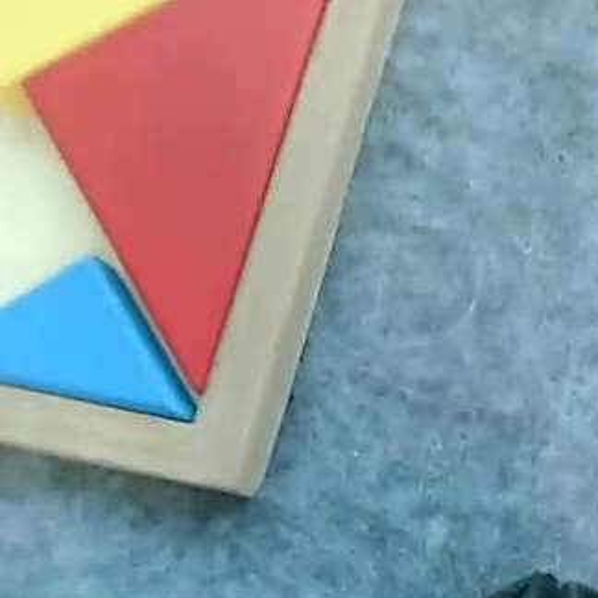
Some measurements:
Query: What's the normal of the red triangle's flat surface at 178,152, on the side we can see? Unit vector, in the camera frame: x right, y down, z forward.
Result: [-0.32, -0.34, -0.88]
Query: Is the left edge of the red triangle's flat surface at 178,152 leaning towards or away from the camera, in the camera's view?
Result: away
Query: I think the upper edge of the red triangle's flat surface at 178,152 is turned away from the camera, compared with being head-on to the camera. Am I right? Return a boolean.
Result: true
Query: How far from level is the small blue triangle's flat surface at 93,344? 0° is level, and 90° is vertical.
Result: 1 degree
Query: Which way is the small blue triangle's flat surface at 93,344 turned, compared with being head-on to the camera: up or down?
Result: up
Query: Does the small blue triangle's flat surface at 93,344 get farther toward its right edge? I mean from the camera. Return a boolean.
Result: false
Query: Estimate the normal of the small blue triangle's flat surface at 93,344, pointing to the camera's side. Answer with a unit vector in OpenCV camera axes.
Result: [-0.34, -0.33, -0.88]
